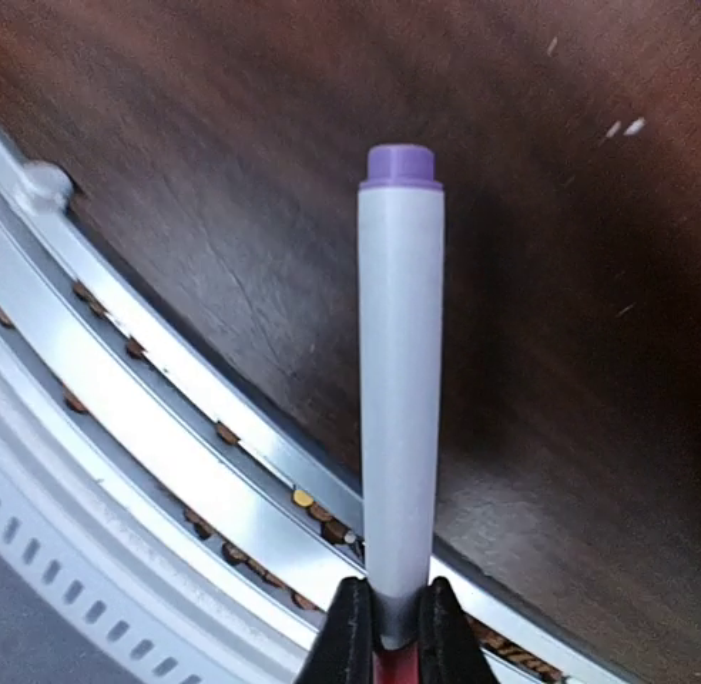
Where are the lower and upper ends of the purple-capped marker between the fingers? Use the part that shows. (398, 649) and (396, 144)
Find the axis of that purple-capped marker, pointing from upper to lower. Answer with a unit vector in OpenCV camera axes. x=0.03, y=0.97, z=0.23
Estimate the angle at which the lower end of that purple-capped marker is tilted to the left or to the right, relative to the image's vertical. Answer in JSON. {"direction": "none", "degrees": 0}
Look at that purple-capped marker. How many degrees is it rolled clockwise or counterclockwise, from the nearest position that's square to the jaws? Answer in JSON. {"direction": "CW", "degrees": 1}
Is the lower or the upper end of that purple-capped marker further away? lower
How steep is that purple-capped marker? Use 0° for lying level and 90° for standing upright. 6°
